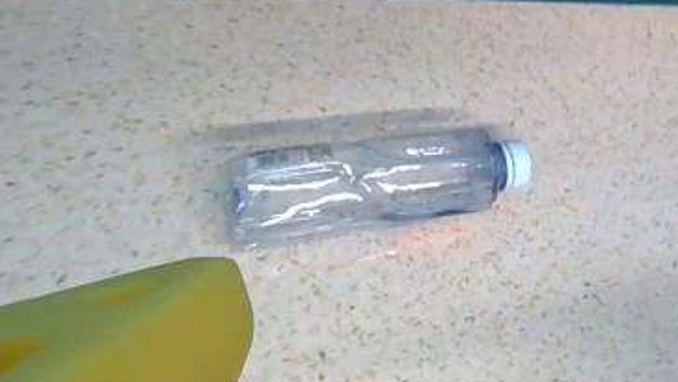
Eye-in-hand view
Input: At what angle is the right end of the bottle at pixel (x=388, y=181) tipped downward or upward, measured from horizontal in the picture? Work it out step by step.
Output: Ends: right (x=530, y=159); left (x=230, y=206)
Result: up by 9 deg
